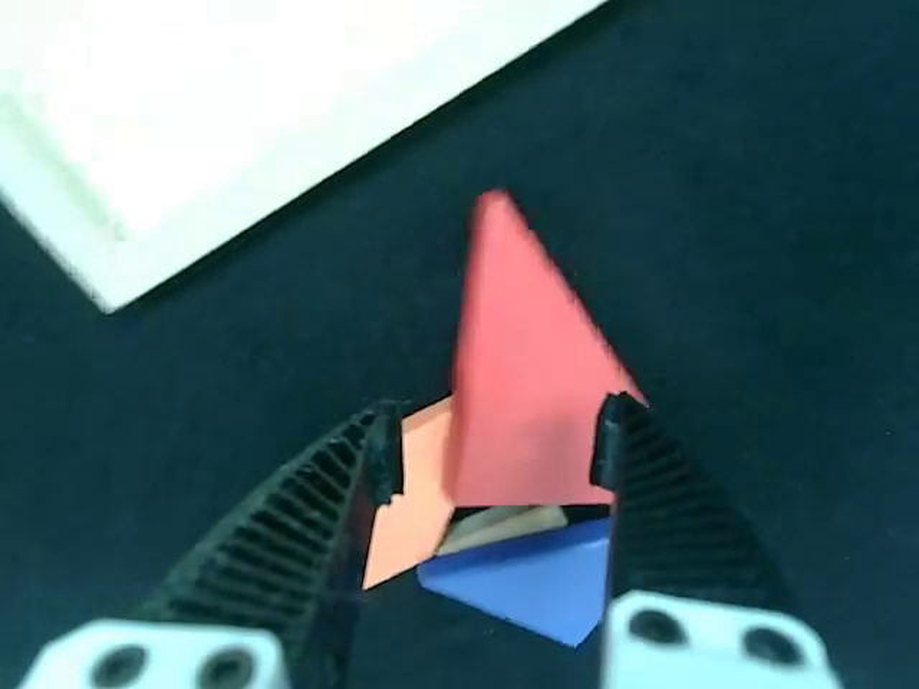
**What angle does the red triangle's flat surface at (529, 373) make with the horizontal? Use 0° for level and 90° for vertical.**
3°

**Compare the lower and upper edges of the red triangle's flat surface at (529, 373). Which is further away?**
the lower edge

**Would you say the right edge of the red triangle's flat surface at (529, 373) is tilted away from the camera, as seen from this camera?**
yes

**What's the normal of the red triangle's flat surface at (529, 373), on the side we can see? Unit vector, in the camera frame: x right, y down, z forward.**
[0.12, 0.39, -0.91]

